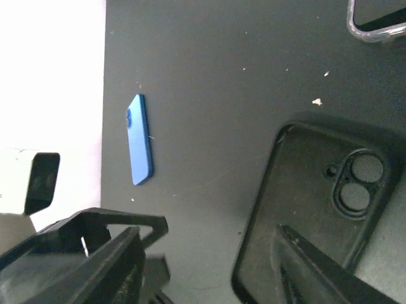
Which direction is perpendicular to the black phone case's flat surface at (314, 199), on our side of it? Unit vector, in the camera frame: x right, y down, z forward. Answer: [-0.82, -0.03, -0.58]
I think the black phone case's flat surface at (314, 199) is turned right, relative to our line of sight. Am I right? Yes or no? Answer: no
